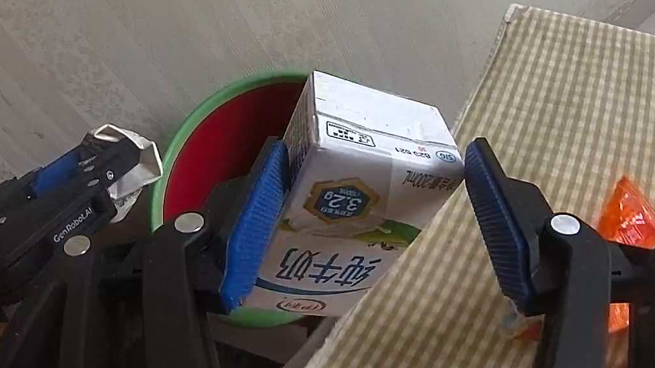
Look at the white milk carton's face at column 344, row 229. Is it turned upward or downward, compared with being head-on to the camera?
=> Down.
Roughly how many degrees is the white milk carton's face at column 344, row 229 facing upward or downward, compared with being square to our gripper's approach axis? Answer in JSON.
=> {"direction": "down", "degrees": 15}
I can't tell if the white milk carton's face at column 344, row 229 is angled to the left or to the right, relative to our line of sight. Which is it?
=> Right.
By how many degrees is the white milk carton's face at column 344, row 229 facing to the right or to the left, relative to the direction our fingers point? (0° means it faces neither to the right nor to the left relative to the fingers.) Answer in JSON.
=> {"direction": "right", "degrees": 10}
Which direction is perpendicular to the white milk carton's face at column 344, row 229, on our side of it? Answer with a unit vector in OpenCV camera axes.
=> x=0.08, y=0.74, z=-0.66
